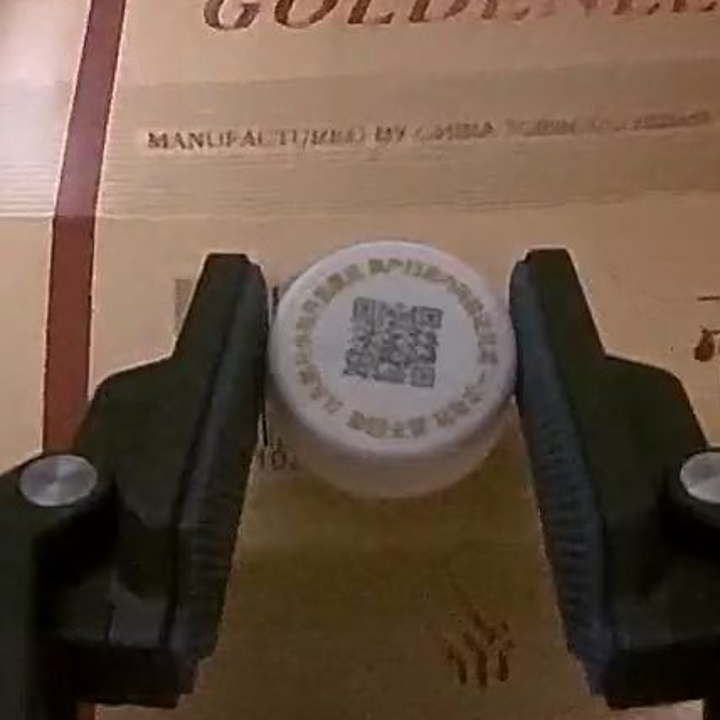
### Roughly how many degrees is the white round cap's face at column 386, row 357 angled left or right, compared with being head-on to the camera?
Right by 4°.

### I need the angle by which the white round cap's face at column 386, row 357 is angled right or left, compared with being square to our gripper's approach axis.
Right by 5°.

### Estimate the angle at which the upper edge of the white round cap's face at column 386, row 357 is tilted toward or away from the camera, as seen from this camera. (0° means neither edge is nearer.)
Away by 11°.

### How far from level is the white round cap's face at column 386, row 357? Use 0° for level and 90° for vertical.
9°.

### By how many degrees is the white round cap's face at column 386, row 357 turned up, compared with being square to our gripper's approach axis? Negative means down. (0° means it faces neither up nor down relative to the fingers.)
45

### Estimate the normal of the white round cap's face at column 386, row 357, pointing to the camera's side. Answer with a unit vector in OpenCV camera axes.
(0.05, -0.19, -0.98)

